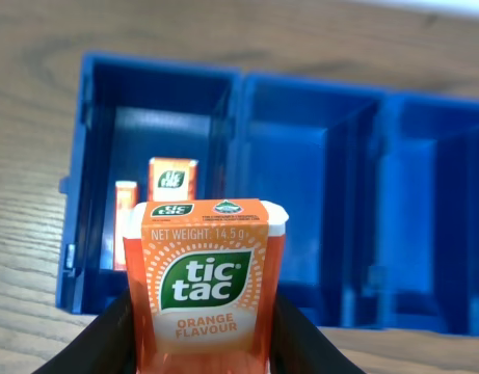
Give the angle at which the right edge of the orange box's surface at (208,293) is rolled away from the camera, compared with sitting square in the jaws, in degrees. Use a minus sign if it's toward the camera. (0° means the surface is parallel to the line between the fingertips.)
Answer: 5
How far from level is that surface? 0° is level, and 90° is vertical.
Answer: 23 degrees
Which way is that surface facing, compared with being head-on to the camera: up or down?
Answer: Down
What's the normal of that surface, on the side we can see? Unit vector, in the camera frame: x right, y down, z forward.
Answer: (0.14, 0.29, -0.95)
